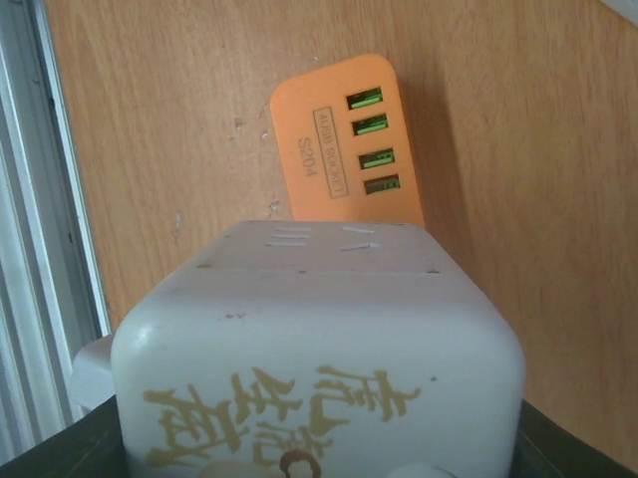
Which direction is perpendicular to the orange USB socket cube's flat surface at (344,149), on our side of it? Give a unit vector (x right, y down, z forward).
x=-0.27, y=0.14, z=-0.95
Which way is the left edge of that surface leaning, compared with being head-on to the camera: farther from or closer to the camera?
farther from the camera
